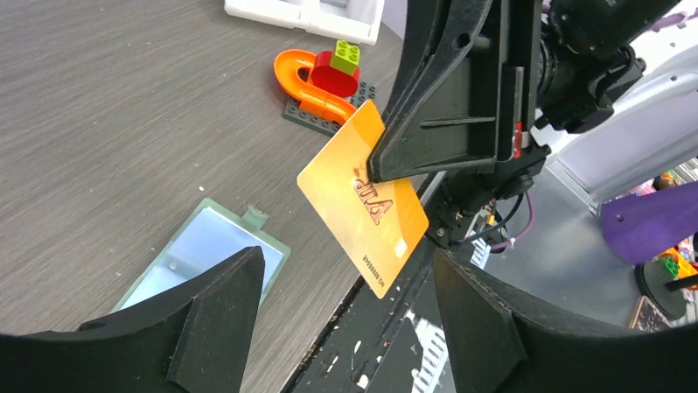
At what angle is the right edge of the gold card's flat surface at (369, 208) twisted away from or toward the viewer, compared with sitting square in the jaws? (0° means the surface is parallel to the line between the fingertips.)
44° away from the viewer
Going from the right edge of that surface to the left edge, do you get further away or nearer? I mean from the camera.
Nearer
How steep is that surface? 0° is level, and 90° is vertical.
36°
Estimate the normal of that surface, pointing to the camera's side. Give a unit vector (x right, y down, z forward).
[0.69, 0.07, -0.72]
